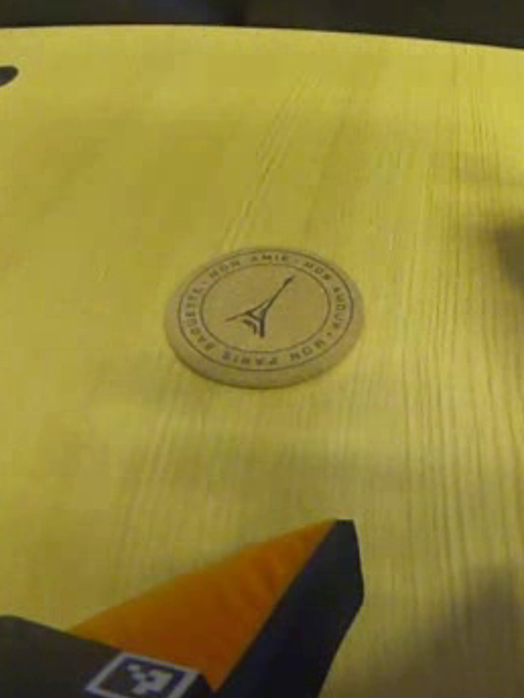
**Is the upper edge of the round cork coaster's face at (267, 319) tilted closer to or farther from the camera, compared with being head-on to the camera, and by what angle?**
farther by 42 deg

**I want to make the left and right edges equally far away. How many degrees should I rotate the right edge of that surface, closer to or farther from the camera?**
turn it farther from the camera by 5 deg

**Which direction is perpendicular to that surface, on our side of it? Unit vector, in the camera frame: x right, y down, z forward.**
(-0.08, -0.62, -0.78)

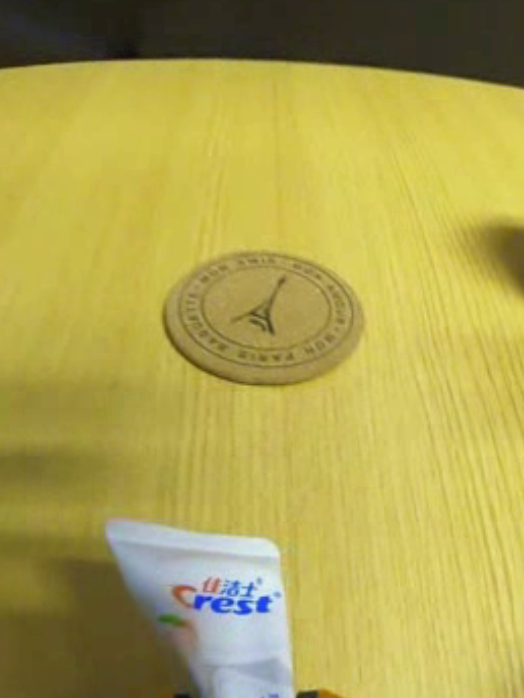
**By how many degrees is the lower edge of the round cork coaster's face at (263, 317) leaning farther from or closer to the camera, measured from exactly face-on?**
closer by 45 deg

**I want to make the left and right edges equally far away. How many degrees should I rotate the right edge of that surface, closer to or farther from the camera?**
turn it closer to the camera by 7 deg

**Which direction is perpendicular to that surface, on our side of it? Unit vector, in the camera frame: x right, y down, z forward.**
(0.08, -0.66, -0.75)

